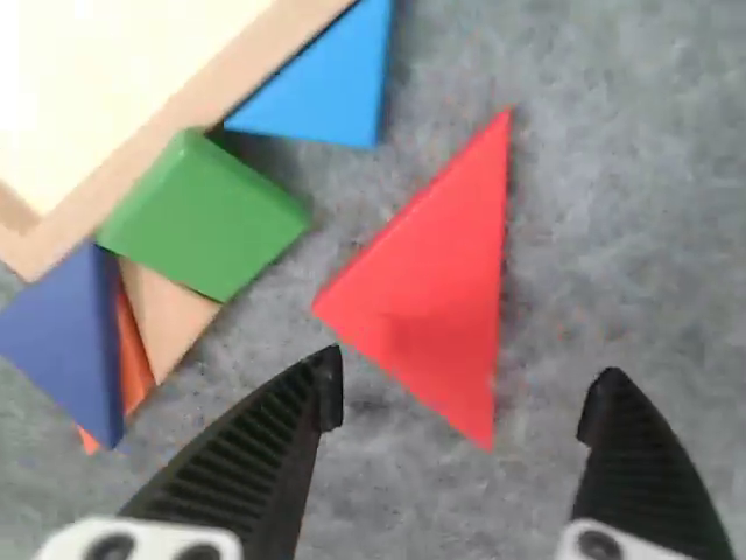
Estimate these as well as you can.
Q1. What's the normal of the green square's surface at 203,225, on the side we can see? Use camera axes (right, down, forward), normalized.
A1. [0.18, 0.65, -0.74]

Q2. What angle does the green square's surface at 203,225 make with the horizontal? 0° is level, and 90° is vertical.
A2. 18 degrees

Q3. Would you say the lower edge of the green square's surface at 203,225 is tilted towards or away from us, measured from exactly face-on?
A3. Away

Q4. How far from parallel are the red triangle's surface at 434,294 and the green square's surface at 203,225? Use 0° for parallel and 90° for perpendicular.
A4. 17 degrees

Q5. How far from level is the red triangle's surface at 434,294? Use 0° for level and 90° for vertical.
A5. 0 degrees

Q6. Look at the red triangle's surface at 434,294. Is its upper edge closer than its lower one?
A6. Yes

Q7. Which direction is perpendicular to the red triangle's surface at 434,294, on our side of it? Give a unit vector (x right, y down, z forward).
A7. [-0.02, 0.47, -0.88]

